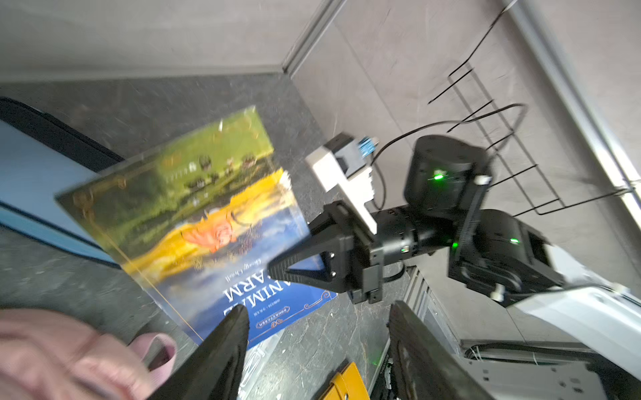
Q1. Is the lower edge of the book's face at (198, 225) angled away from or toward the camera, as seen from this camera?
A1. Away from the camera.

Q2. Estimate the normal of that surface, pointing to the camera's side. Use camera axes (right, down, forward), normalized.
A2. x=0.32, y=0.29, z=-0.90

